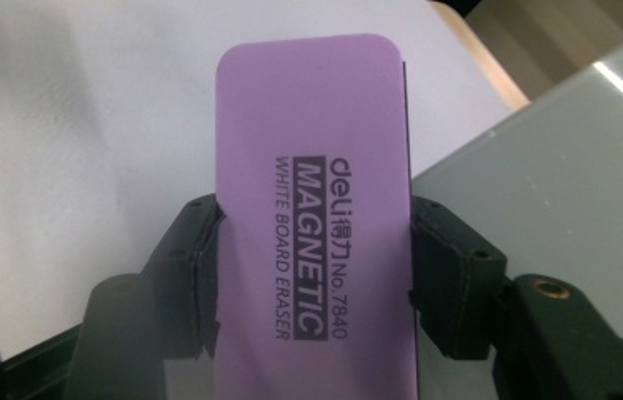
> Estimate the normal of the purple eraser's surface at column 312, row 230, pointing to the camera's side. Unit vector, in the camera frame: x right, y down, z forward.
[-0.03, -0.10, -0.99]
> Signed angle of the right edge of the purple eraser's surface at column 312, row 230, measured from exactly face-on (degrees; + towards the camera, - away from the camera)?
2
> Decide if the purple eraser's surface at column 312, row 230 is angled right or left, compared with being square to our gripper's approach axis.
Left.
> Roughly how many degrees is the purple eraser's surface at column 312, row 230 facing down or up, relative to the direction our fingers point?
Up by 23 degrees.
